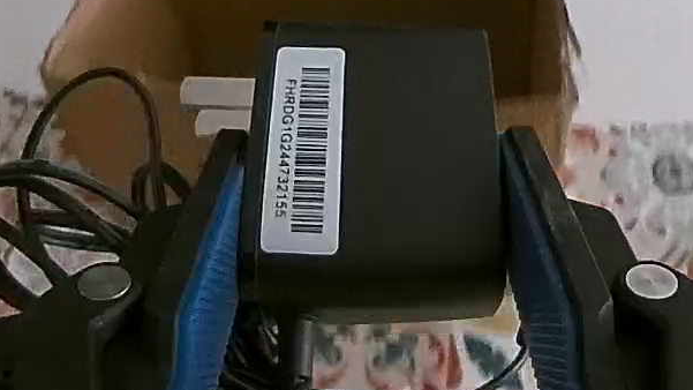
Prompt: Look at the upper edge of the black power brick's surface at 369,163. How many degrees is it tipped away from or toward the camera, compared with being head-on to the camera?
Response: away from the camera by 23 degrees

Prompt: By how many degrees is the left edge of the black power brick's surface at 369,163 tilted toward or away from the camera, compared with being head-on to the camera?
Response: toward the camera by 2 degrees

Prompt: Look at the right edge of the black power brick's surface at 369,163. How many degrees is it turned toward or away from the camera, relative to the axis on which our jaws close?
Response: away from the camera by 2 degrees

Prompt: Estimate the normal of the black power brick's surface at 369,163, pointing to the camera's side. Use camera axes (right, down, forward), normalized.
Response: x=0.00, y=-0.34, z=-0.94

